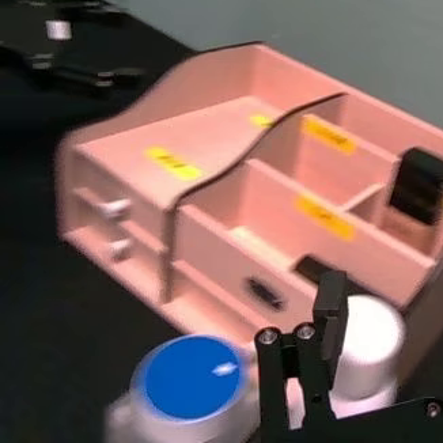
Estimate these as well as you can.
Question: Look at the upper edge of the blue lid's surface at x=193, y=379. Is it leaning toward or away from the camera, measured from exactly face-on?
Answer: away

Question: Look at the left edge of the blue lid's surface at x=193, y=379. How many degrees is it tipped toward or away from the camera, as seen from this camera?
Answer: 0°

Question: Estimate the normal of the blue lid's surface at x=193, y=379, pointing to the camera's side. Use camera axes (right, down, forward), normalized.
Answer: (0.05, -0.79, -0.61)

